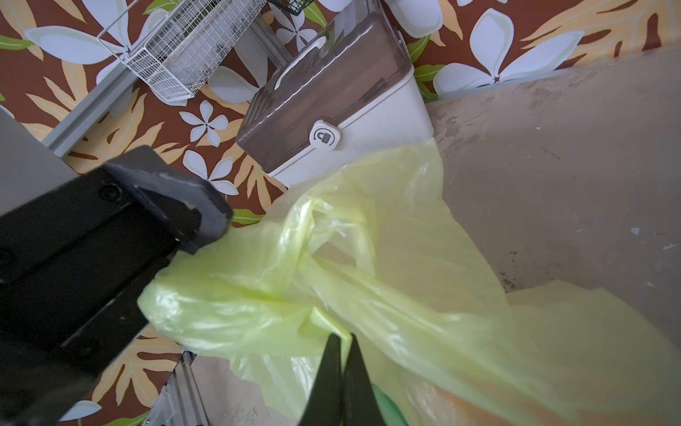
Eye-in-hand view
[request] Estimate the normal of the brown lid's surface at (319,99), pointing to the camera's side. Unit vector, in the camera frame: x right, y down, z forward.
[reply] (-0.04, 0.74, -0.67)
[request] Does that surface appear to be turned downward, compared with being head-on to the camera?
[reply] yes
